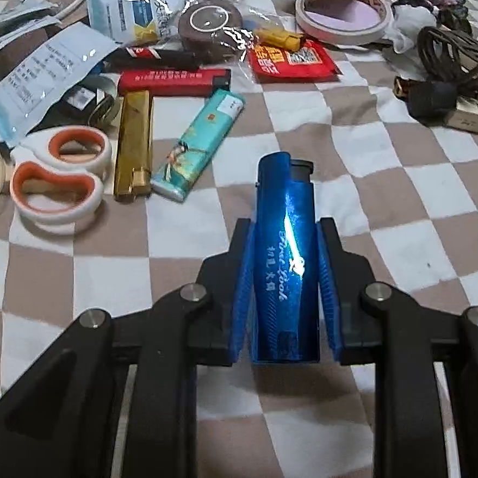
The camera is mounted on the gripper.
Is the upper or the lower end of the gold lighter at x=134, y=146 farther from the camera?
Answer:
upper
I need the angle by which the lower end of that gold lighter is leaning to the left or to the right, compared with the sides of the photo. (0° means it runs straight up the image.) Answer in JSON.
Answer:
{"direction": "left", "degrees": 5}
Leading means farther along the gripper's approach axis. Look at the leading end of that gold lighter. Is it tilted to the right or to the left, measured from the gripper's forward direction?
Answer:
left
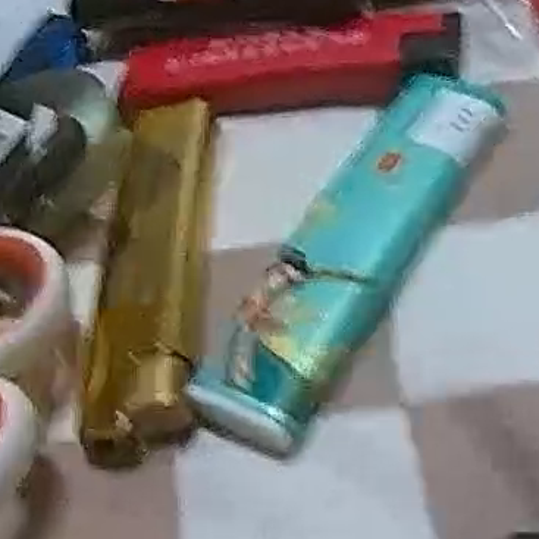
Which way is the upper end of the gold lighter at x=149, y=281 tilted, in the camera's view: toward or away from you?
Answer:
away
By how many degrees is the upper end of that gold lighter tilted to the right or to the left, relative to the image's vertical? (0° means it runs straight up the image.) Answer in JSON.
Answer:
{"direction": "right", "degrees": 8}
